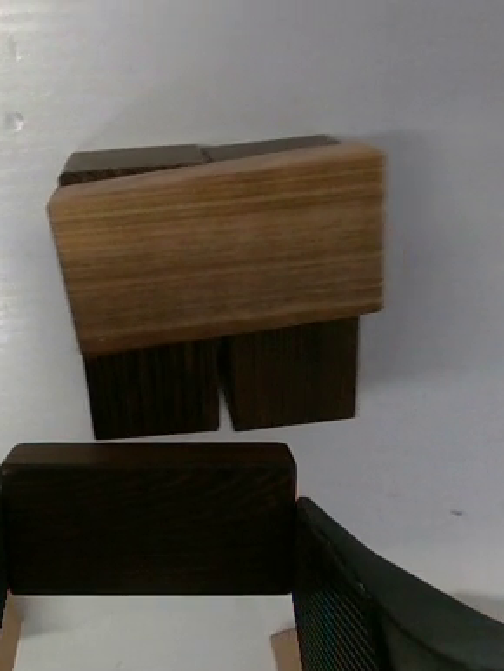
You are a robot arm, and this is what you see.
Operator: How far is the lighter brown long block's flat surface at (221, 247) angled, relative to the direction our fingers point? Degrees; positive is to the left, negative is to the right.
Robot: -4
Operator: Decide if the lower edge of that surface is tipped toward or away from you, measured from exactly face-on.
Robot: away from me
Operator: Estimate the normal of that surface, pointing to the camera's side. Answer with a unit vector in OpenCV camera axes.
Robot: (0.15, 0.37, -0.92)
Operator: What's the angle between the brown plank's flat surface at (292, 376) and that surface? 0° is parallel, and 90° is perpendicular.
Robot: 1 degree
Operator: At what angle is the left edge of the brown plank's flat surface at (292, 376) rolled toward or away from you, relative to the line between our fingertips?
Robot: toward me by 5 degrees
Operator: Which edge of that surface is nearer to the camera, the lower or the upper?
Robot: the upper edge
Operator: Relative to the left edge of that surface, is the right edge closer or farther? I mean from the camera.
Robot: farther
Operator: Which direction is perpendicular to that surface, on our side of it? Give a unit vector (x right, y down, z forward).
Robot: (0.17, 0.37, -0.91)
